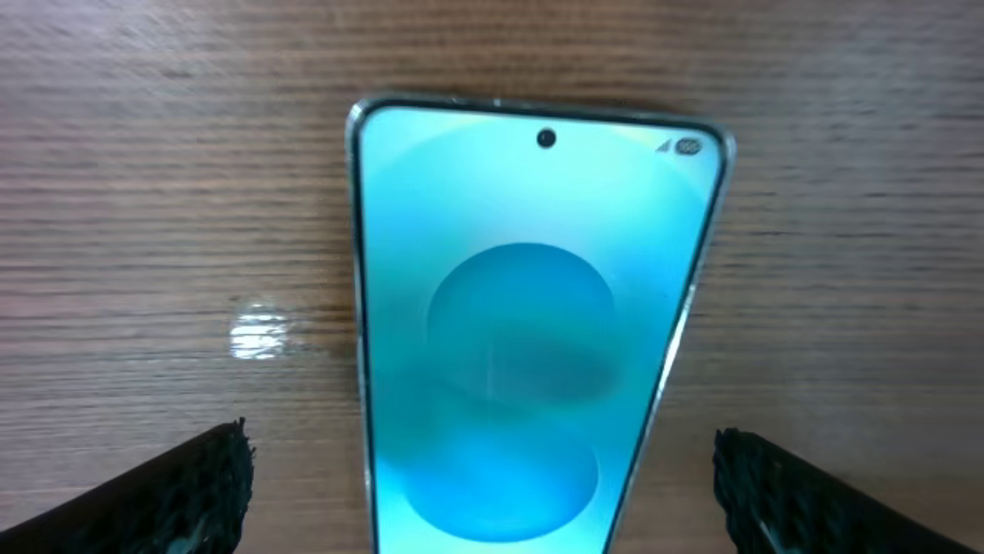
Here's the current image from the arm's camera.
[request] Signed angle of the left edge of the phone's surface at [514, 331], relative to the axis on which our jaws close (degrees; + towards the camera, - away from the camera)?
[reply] 3
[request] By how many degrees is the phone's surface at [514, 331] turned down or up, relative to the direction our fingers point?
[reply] 1 degree down
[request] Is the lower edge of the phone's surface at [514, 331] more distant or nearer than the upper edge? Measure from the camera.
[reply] more distant
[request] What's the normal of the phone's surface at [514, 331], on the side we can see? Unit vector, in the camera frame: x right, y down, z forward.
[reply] (0.05, 0.45, -0.89)
